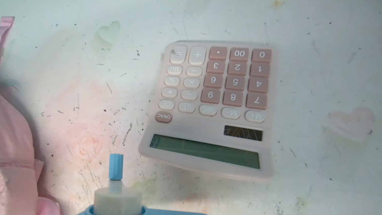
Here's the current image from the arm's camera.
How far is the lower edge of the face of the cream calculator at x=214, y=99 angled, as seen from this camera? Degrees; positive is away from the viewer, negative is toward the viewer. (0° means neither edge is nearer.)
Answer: -33
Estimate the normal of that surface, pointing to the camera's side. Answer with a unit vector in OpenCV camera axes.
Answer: x=0.05, y=-0.51, z=-0.86
